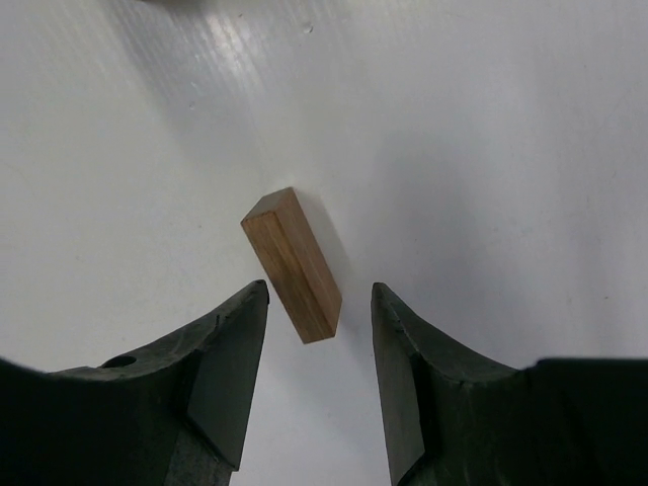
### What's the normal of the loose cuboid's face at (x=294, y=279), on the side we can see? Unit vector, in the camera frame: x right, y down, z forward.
x=-0.12, y=0.44, z=-0.89

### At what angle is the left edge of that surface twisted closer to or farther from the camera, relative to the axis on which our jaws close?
Farther from the camera by 5 degrees.

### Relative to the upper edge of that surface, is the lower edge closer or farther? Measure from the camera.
Farther.

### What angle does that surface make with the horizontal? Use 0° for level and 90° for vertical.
1 degree.

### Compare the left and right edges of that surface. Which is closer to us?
The right edge.

